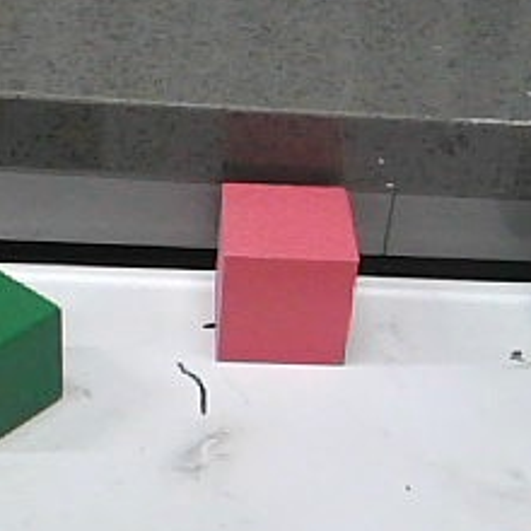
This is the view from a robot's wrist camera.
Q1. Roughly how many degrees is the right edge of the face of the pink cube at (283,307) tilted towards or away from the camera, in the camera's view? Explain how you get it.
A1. Normal (right, down, forward): (0.02, 0.61, -0.79)
Result: 3° away

